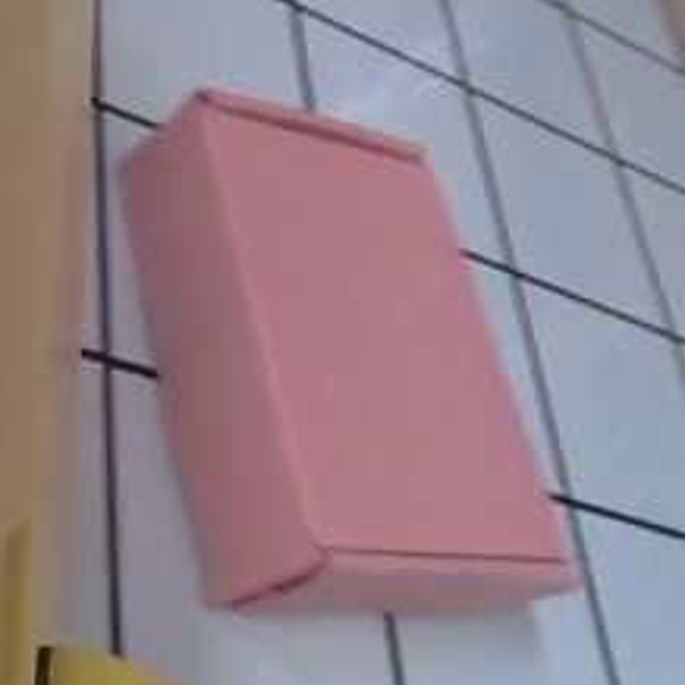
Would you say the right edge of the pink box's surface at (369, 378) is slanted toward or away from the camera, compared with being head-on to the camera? away from the camera
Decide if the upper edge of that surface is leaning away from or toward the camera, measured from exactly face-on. away from the camera
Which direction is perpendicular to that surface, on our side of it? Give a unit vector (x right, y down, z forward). x=0.67, y=-0.44, z=-0.60
